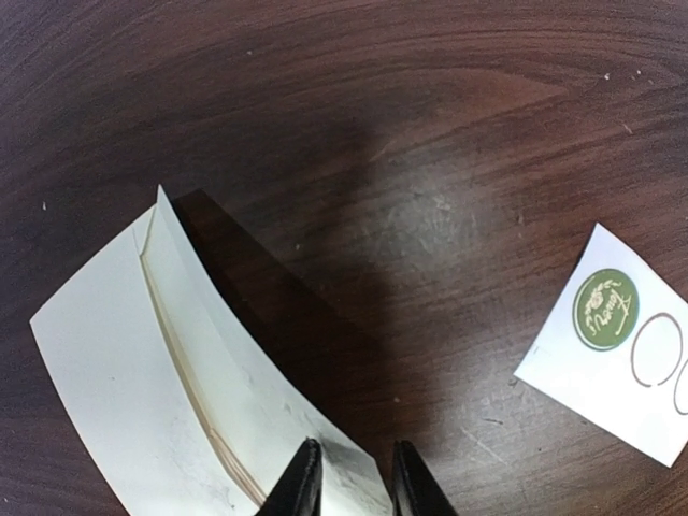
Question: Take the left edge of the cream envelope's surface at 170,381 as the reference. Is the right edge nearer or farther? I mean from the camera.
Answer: Nearer

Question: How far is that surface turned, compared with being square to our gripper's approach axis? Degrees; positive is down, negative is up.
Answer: -24

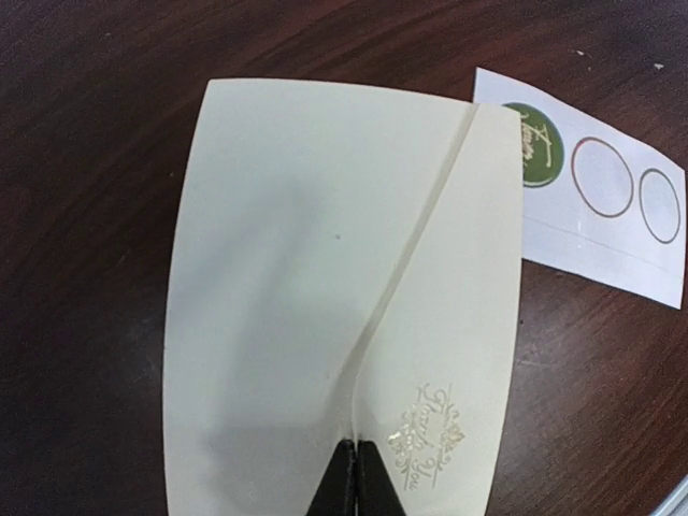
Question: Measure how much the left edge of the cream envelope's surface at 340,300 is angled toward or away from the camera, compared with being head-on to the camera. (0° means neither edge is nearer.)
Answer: 0°

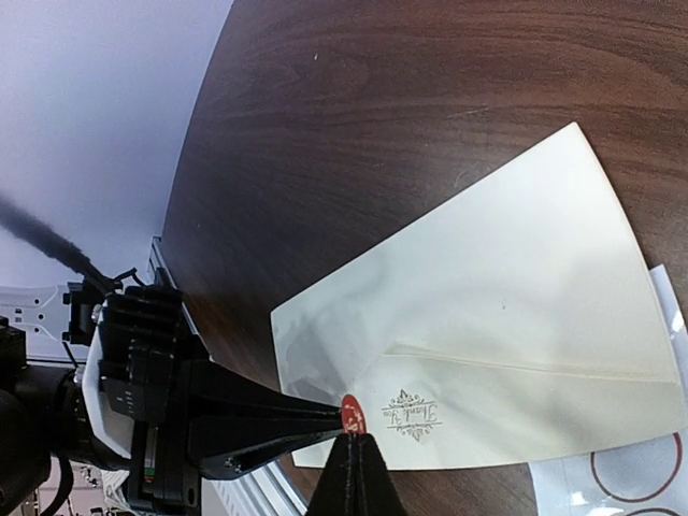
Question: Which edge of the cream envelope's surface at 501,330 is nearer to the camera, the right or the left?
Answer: Right

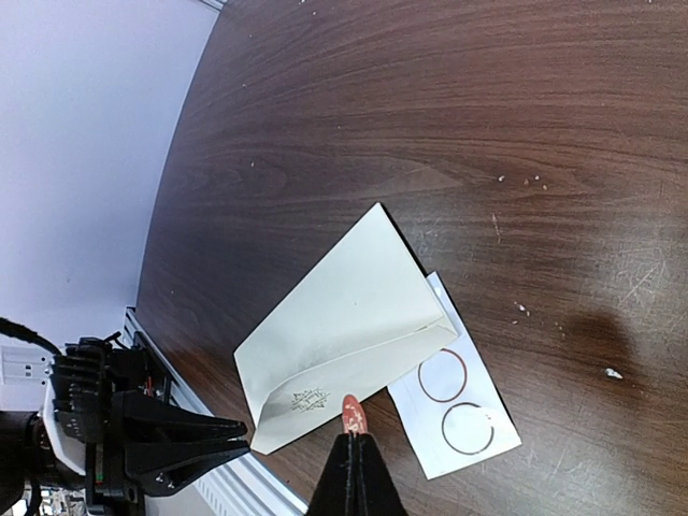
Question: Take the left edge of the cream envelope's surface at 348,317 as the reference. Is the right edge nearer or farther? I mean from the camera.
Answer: Nearer

